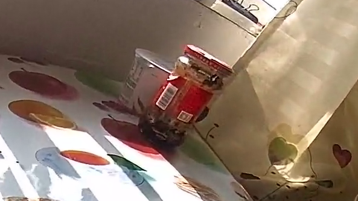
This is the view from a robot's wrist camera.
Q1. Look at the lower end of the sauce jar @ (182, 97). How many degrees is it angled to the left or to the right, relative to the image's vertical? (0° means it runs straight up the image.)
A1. 35° left

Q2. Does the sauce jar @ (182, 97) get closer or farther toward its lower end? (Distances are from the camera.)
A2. Farther

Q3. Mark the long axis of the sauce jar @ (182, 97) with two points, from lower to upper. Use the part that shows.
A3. (153, 140) and (212, 55)

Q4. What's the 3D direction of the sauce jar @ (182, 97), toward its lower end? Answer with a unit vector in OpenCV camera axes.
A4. (-0.52, 0.83, 0.21)

